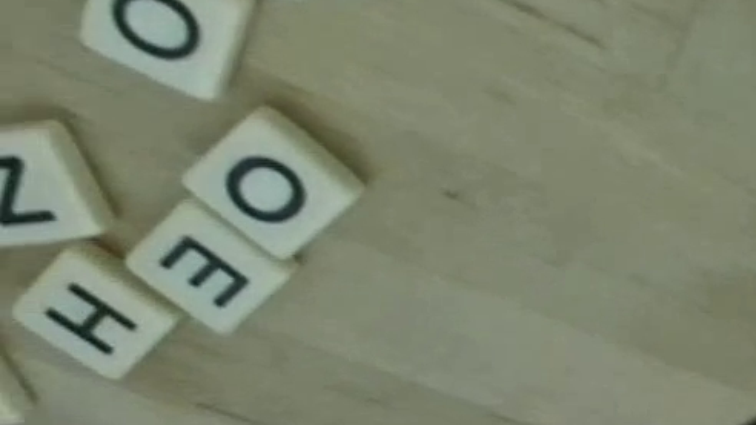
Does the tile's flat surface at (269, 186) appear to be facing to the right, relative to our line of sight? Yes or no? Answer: No.
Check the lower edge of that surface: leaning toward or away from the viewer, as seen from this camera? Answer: Away.
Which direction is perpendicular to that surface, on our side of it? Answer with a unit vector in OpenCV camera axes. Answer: [-0.42, 0.50, -0.76]
